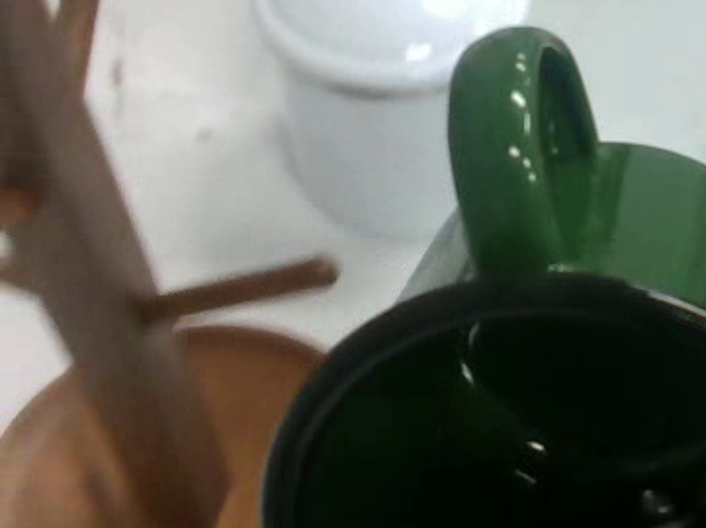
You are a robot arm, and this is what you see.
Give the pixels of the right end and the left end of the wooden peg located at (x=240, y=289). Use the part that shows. (x=337, y=268) and (x=137, y=313)
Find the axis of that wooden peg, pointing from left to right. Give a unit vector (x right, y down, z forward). (0.77, -0.18, -0.61)
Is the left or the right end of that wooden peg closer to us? right
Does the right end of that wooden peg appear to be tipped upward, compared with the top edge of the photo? yes
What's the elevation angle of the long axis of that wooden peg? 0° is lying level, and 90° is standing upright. 32°
